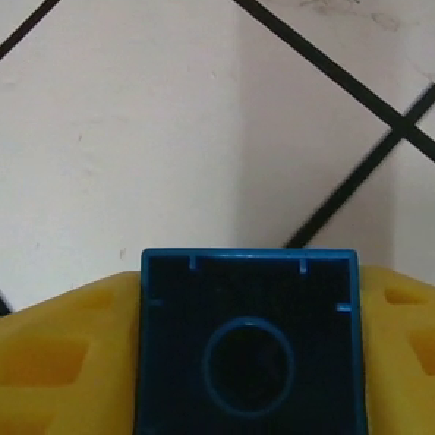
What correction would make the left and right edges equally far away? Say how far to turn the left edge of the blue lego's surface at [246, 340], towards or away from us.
Turn it towards us by 4°.
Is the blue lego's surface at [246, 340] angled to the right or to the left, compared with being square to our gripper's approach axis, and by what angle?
To the left by 6°.
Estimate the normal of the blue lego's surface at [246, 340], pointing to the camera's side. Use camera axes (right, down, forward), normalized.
(-0.12, -0.05, -0.99)
